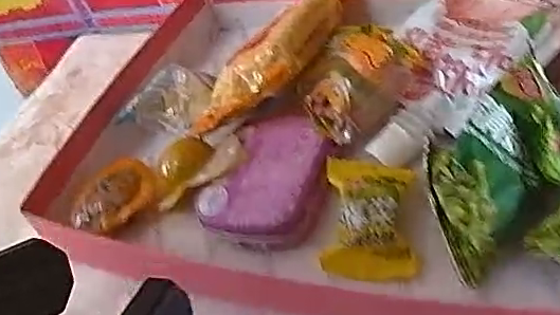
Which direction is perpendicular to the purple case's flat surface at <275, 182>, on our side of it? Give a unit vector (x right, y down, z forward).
(-0.32, -0.65, -0.69)
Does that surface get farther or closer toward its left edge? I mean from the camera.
Farther
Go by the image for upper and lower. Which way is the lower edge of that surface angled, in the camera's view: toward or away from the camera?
Toward
